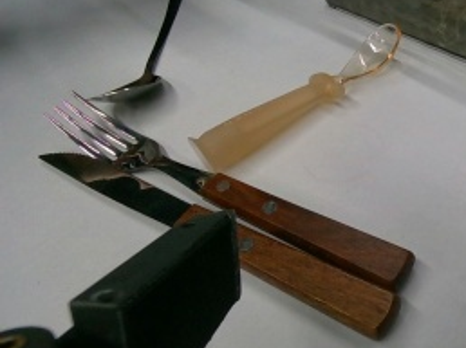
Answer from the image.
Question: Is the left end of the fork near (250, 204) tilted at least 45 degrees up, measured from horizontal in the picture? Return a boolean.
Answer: false

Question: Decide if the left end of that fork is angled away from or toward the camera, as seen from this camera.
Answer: away from the camera

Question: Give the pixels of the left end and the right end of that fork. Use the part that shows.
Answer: (47, 112) and (407, 276)

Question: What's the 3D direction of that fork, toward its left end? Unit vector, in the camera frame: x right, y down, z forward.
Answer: (-0.65, -0.29, 0.71)

